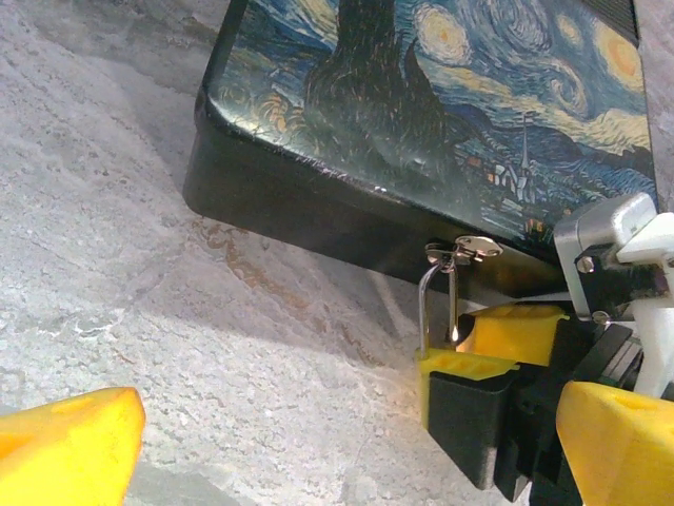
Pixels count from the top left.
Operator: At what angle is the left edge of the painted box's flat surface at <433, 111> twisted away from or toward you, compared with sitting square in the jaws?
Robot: 26 degrees toward
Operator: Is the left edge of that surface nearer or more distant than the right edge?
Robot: nearer
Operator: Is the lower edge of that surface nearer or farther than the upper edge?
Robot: nearer
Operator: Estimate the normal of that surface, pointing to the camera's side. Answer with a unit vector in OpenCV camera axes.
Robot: x=0.41, y=-0.24, z=-0.88
